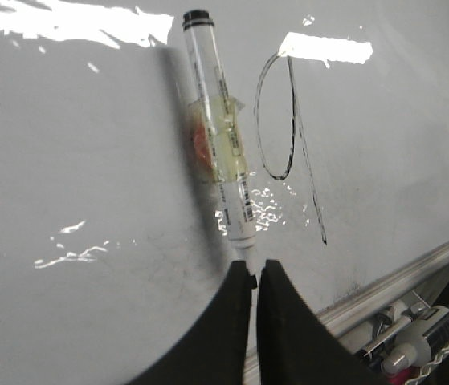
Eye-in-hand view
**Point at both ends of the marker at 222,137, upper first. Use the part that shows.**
194,10 and 247,253

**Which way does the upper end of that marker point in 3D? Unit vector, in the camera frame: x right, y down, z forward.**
(-0.22, -0.98, -0.02)

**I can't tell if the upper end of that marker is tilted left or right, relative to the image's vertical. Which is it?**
left

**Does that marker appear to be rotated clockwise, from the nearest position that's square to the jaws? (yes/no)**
no

